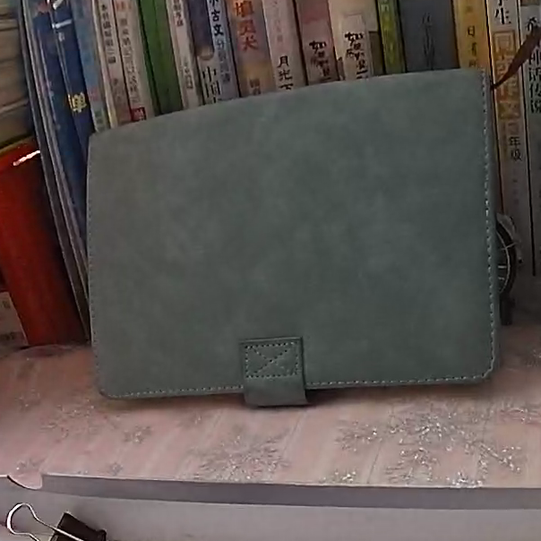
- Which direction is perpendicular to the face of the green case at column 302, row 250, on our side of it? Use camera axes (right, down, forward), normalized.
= [-0.37, -0.05, -0.93]
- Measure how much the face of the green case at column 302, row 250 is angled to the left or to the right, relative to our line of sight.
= 19° left.
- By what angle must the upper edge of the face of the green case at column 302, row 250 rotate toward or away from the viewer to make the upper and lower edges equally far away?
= Turn it 5° toward the viewer.
